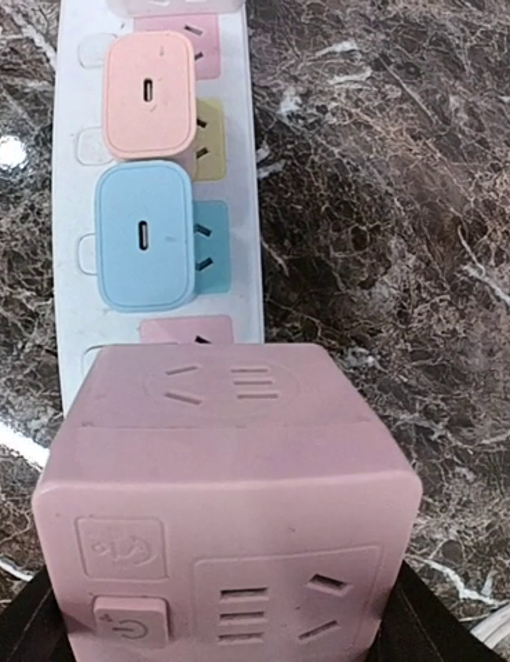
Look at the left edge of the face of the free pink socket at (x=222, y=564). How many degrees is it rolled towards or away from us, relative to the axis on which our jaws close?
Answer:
towards by 6°
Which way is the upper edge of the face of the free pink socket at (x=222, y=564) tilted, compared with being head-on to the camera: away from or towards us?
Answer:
towards
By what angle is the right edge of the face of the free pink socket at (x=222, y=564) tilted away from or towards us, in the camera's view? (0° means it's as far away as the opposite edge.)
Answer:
away by 7°
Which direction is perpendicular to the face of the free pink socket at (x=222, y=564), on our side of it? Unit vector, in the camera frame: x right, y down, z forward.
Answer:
(0.15, 0.26, -0.95)
